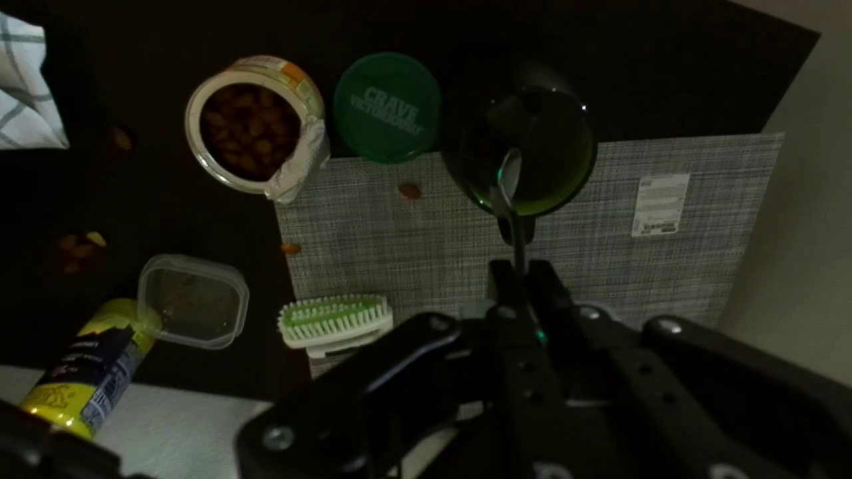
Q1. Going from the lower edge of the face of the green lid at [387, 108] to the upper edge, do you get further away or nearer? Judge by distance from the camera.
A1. Nearer

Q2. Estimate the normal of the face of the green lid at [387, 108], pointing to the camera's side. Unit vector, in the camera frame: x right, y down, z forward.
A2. (0.03, 0.48, -0.88)

